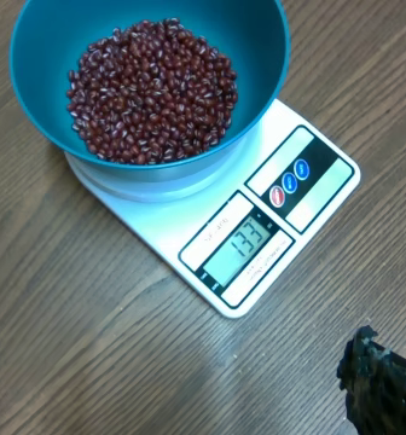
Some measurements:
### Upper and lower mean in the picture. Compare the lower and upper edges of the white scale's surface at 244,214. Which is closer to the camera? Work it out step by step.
Normal (right, down, forward): x=0.11, y=-0.22, z=-0.97
Result: The lower edge.

